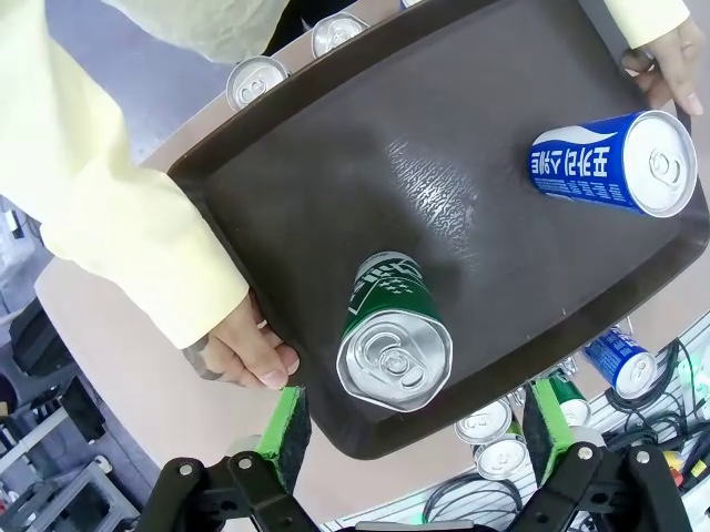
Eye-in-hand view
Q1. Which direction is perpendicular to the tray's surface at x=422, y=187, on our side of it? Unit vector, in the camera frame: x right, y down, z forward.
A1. x=-0.07, y=0.25, z=-0.97

